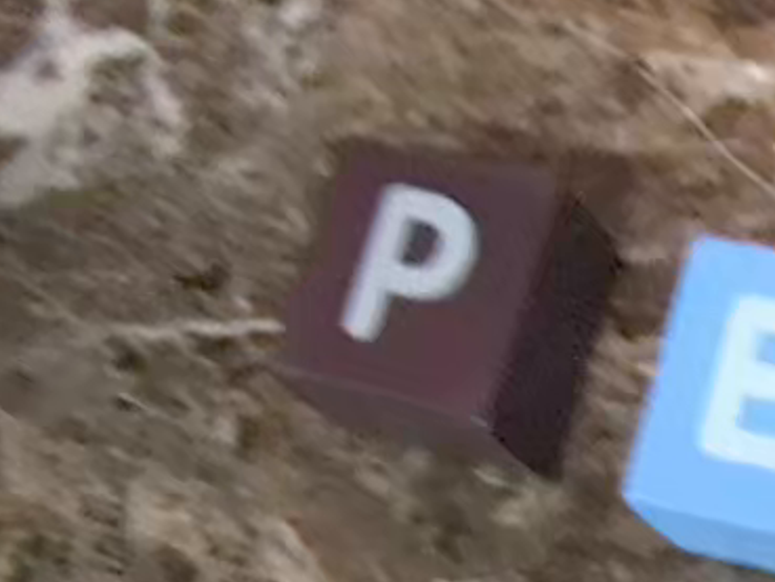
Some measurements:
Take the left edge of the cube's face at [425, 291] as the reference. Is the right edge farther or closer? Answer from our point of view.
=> closer
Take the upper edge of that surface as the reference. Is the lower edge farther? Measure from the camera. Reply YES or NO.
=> NO
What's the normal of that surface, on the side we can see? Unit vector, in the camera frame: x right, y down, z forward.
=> (-0.54, -0.43, -0.72)
